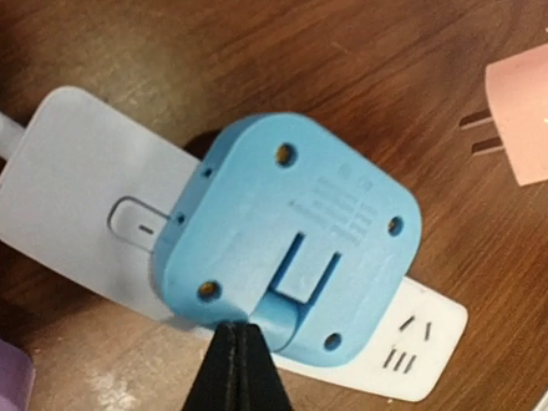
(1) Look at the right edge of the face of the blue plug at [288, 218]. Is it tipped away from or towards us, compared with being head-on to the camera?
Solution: Away from us
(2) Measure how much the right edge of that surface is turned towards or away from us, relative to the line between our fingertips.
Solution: Away from us by 20 deg
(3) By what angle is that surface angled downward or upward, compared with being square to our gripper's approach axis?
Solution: Upward by 26 deg
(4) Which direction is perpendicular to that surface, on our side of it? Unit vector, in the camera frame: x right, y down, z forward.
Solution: [0.42, 0.15, -0.89]
